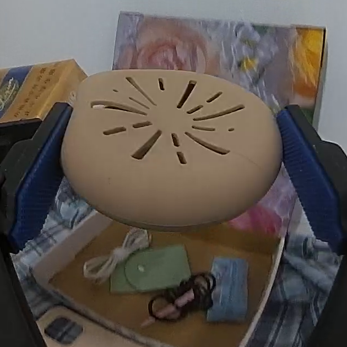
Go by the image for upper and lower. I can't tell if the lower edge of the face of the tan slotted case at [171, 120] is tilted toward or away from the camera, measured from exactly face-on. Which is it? Toward
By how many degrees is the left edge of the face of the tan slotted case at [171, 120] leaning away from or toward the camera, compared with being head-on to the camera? 3 deg toward
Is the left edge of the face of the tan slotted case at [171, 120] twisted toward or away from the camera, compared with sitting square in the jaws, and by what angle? 2 deg toward
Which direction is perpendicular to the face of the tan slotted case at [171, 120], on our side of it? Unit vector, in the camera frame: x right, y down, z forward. (0.04, -0.53, -0.85)
